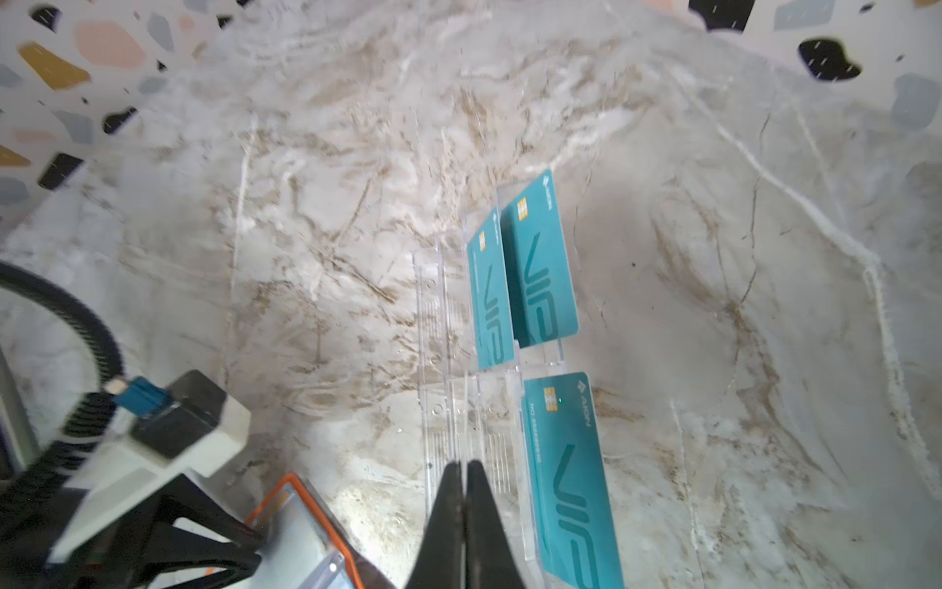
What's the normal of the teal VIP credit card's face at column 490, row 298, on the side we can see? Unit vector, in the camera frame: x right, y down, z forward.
x=-0.94, y=-0.01, z=-0.35
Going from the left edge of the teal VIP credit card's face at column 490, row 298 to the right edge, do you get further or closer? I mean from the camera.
Closer
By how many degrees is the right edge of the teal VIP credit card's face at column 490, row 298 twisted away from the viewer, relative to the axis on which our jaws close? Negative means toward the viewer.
-71
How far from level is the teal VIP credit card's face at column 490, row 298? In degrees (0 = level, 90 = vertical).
61°
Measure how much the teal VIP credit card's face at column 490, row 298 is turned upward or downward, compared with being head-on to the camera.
Upward by 1°
